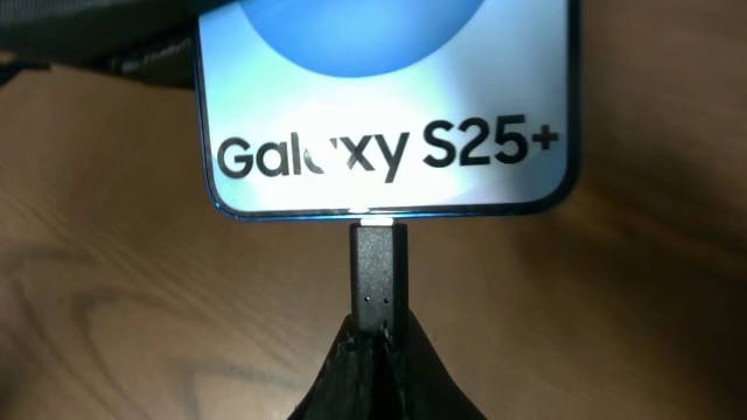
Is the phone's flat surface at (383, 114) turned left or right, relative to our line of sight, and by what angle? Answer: 8° left
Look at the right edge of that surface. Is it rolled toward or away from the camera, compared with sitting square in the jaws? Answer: toward
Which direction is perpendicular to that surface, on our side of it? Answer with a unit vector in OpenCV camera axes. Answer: x=-0.16, y=0.15, z=-0.98
